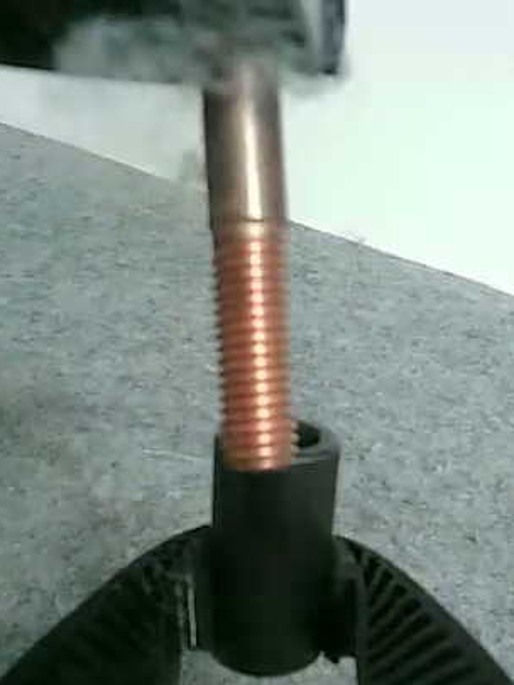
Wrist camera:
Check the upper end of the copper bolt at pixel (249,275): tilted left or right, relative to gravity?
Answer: left
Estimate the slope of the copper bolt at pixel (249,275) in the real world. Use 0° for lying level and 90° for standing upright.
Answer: 51°
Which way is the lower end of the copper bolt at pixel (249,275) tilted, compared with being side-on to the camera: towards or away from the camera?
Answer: towards
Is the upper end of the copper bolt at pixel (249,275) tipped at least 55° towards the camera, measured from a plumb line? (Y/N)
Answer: N
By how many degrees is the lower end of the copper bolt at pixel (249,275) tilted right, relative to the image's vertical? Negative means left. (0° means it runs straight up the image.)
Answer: 2
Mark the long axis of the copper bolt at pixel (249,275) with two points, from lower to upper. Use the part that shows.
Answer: (257,470) and (241,61)
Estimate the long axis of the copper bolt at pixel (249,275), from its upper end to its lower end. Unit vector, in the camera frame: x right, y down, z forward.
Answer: (0.04, 0.99, -0.10)
